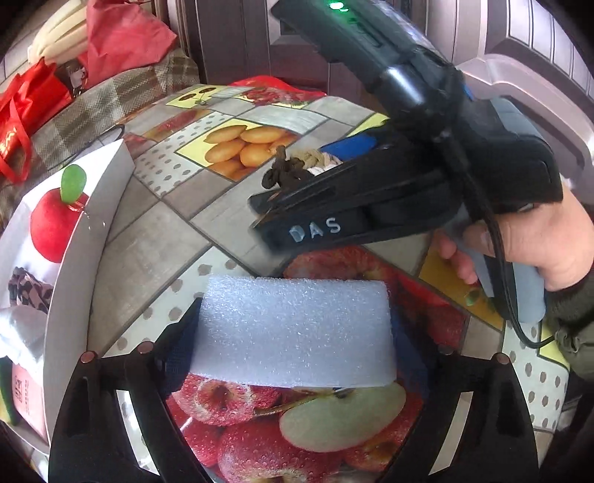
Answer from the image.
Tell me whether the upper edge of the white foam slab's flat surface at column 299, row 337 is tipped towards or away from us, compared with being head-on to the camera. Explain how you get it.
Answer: Normal (right, down, forward): (0.00, -0.57, -0.82)
Result: away
